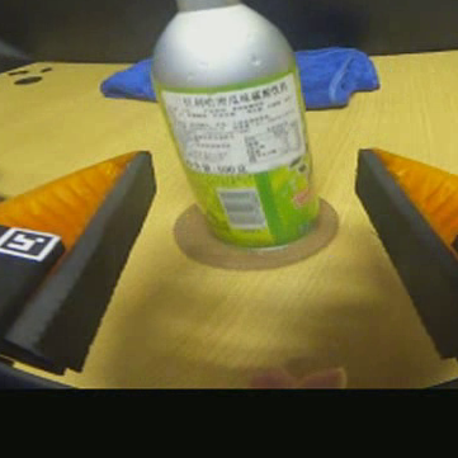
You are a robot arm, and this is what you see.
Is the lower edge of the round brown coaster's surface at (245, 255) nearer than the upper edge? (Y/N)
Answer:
Y
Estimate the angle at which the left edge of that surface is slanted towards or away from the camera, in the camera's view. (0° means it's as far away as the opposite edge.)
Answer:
Away from the camera by 14°.
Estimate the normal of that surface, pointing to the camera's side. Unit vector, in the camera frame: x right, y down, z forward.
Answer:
x=-0.22, y=-0.67, z=-0.71
